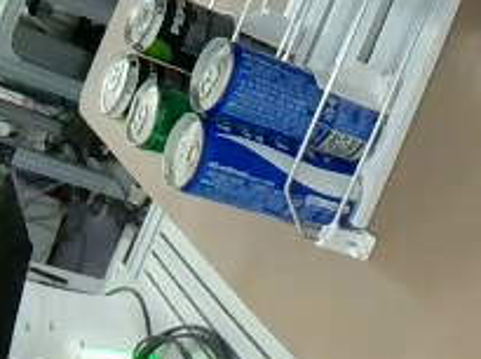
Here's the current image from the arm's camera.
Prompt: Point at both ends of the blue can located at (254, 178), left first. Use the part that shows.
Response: (163, 151) and (344, 203)

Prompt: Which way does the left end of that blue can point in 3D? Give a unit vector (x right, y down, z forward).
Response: [-0.84, -0.24, -0.48]

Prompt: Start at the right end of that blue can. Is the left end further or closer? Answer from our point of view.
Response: closer

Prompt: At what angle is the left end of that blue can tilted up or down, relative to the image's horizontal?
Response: 16° up

